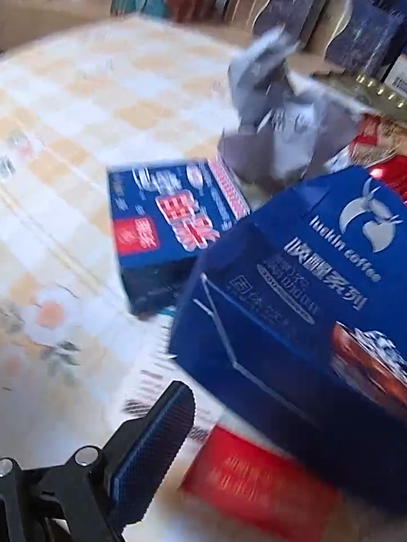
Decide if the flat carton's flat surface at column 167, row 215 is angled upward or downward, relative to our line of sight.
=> Upward.
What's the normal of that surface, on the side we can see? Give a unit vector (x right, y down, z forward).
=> x=0.05, y=-0.64, z=-0.77
